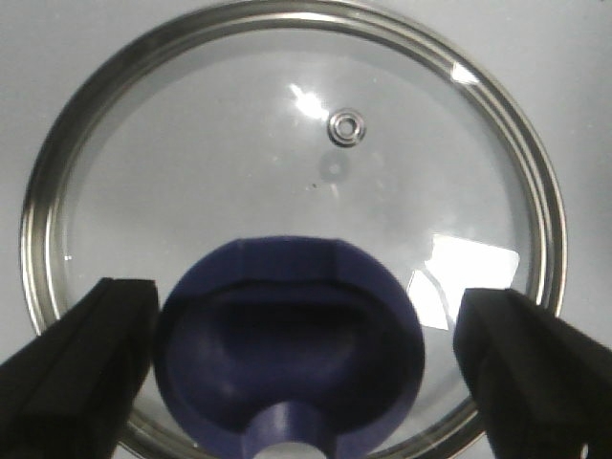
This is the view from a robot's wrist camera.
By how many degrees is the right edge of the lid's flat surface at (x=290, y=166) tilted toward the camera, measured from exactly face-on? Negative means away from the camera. 2
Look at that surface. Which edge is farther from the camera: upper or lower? Lower
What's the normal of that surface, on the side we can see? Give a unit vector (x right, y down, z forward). [0.00, 0.28, -0.96]
